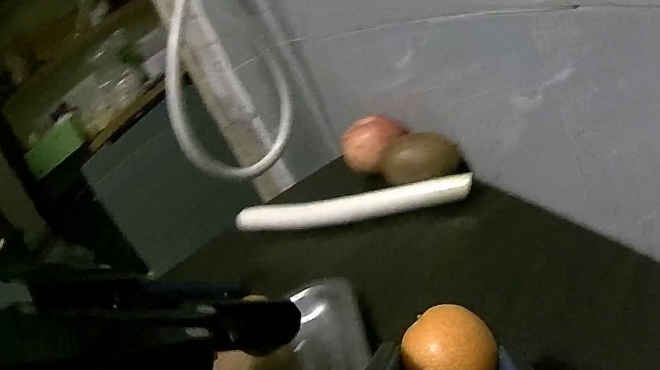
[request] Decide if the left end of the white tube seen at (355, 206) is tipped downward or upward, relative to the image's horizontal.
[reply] downward
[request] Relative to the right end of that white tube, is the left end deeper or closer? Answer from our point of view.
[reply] deeper
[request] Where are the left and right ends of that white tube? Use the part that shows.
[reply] (237, 227) and (474, 188)
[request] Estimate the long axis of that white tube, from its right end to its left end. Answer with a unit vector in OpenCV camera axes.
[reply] [-0.81, 0.16, 0.57]
